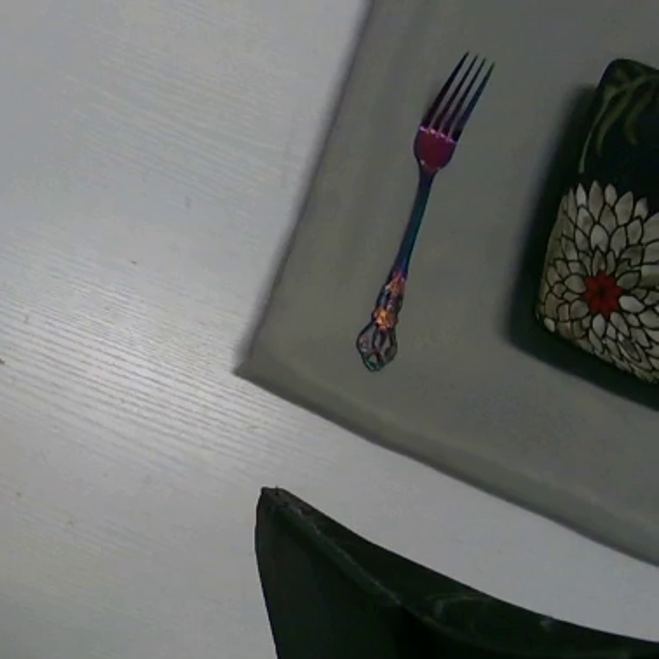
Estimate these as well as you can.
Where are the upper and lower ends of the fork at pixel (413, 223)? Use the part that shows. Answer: (465, 52) and (369, 370)
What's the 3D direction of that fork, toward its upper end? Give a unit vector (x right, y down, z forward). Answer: (0.26, -0.92, 0.31)
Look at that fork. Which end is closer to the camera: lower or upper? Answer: the lower end
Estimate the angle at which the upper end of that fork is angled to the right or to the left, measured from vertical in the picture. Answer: 17 degrees to the right
